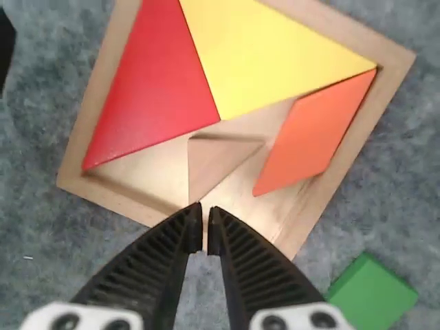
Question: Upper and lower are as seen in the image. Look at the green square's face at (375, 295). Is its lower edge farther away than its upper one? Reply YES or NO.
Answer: YES

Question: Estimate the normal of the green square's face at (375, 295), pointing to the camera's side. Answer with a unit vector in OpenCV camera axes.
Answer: x=-0.07, y=0.21, z=-0.98

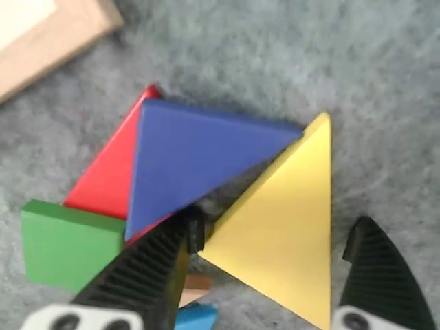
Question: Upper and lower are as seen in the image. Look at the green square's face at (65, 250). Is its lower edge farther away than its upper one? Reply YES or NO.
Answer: YES

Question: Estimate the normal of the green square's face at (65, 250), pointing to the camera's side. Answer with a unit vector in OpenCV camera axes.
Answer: x=-0.06, y=0.47, z=-0.88

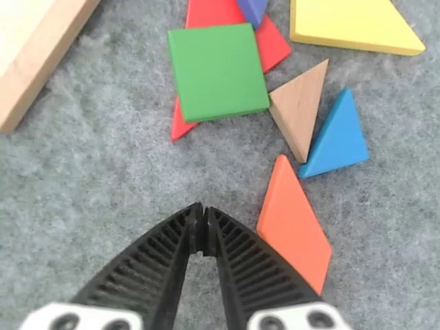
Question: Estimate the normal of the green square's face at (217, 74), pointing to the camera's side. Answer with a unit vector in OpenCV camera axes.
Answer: x=0.20, y=-0.06, z=-0.98

